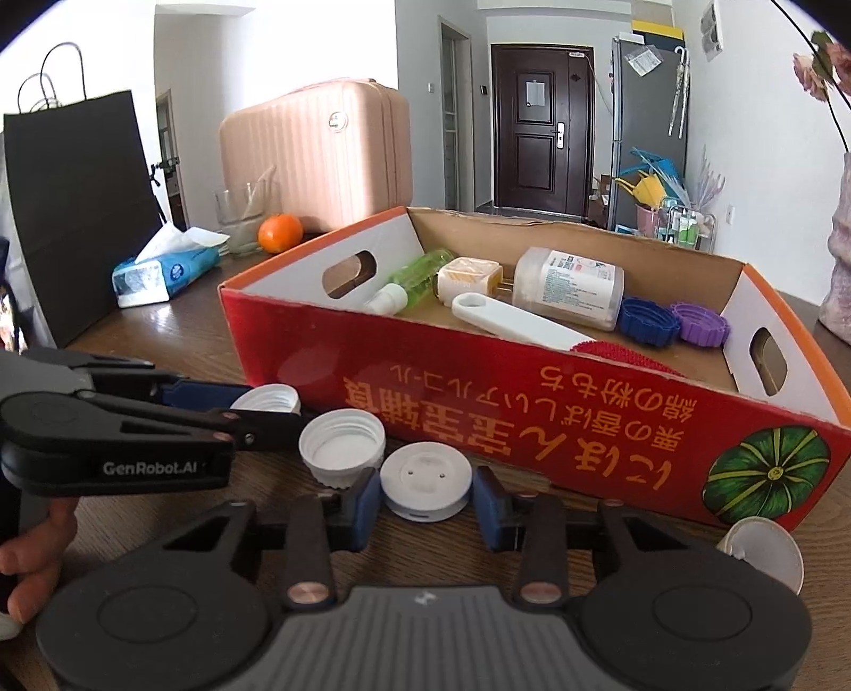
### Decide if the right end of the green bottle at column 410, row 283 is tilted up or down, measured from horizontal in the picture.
up

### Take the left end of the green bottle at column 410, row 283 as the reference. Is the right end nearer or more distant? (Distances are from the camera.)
more distant

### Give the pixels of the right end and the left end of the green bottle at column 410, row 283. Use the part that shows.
column 450, row 250 and column 370, row 317

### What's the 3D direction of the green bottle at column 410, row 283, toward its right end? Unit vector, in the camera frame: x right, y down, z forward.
x=0.48, y=-0.54, z=0.69

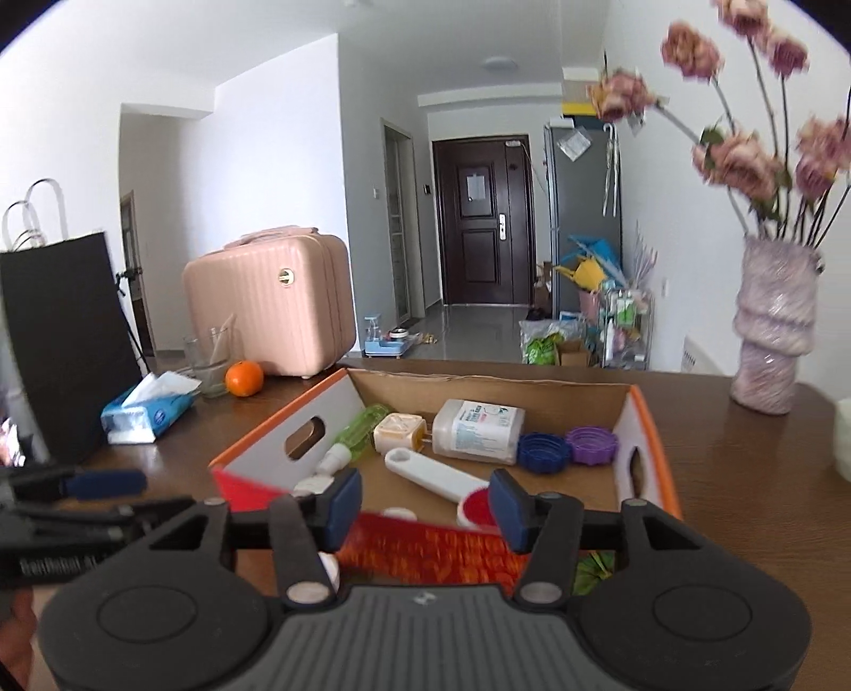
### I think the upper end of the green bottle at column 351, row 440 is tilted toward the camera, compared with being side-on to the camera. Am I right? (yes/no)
no

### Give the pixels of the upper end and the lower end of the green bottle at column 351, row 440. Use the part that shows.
column 382, row 403 and column 321, row 478

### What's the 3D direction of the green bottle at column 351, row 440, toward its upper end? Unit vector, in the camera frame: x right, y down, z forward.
x=0.32, y=-0.37, z=0.87

